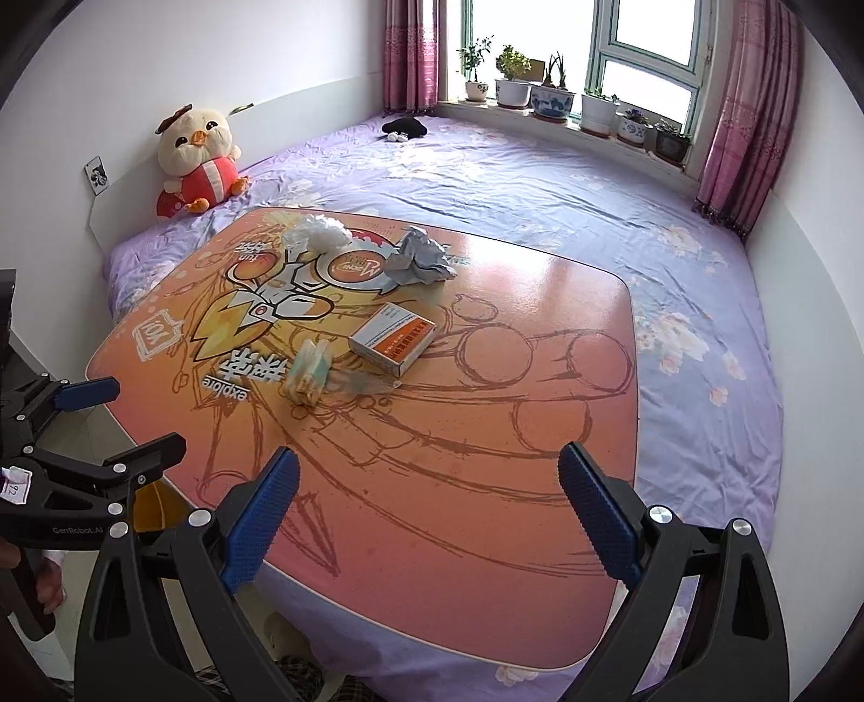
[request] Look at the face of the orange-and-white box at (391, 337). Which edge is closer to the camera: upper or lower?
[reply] lower
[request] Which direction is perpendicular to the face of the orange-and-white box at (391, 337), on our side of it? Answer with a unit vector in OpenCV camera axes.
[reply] [-0.03, -0.64, -0.76]
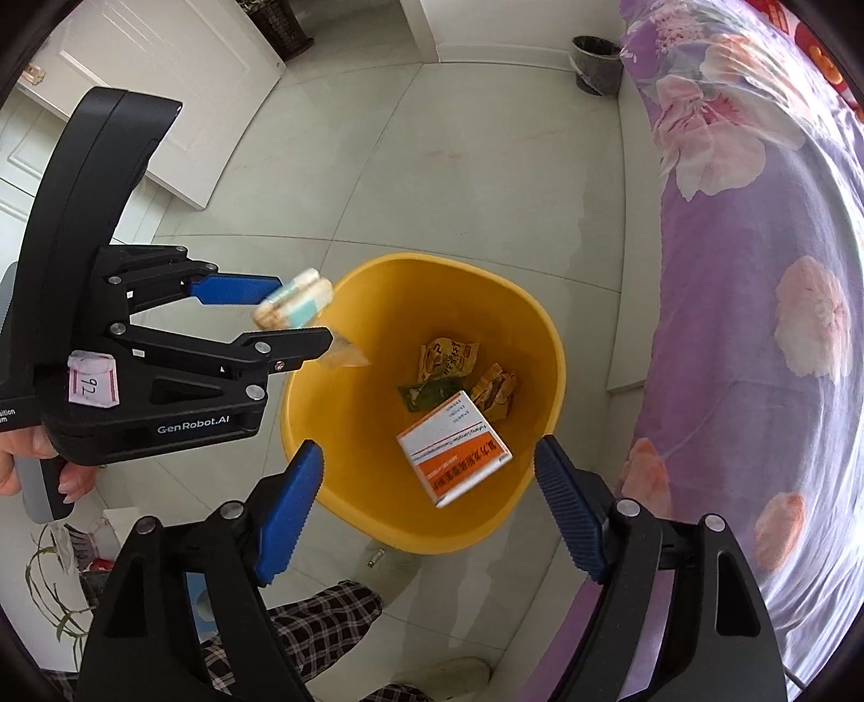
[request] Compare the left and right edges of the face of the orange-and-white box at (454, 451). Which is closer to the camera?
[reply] right
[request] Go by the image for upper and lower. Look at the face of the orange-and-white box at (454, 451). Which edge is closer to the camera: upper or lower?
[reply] lower
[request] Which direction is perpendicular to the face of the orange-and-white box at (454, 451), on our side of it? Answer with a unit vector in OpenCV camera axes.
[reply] [-0.34, -0.51, -0.79]
